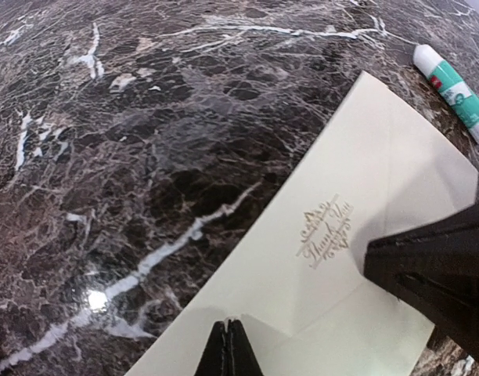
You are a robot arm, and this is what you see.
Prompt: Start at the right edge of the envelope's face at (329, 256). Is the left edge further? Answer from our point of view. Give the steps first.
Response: Normal (right, down, forward): x=0.08, y=-0.36, z=-0.93
Result: No

